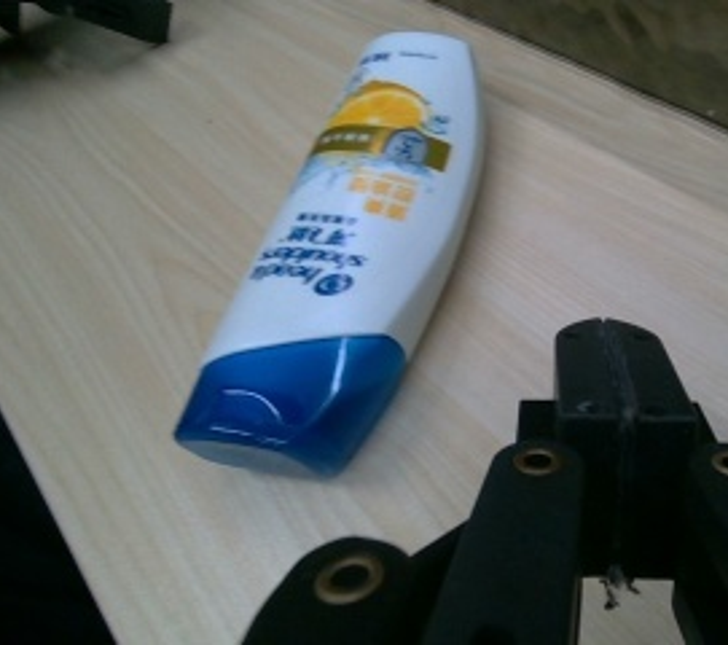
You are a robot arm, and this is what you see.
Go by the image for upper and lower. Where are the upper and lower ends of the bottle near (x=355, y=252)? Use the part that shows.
(x=450, y=34) and (x=260, y=474)

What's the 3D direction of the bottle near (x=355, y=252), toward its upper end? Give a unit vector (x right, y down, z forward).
(0.33, -0.86, 0.39)

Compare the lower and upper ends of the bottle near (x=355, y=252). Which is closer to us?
The lower end.

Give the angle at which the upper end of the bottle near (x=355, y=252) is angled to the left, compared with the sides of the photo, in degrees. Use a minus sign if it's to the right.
-23

